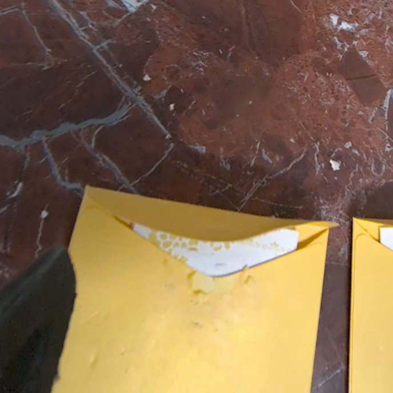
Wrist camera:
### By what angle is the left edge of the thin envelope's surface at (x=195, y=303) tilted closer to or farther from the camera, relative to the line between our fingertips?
Closer to the camera by 25 deg

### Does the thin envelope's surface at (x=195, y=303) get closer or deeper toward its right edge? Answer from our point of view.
Deeper

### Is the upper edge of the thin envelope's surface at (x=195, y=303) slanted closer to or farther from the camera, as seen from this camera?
Closer to the camera

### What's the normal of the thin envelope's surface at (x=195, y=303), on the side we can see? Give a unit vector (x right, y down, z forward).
x=0.27, y=0.13, z=-0.95

